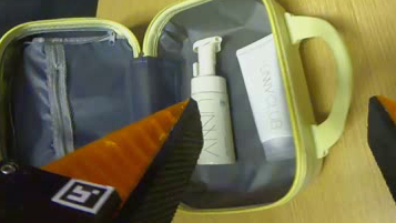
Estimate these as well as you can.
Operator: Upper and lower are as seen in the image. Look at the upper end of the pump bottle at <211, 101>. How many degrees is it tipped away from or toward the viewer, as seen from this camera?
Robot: 8° away
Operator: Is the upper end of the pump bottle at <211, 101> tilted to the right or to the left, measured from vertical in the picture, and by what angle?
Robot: 10° left
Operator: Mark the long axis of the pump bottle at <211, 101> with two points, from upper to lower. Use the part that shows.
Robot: <202, 38> and <224, 164>
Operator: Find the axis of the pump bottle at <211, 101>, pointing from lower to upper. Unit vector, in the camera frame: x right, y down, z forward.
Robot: x=-0.12, y=-0.99, z=0.11
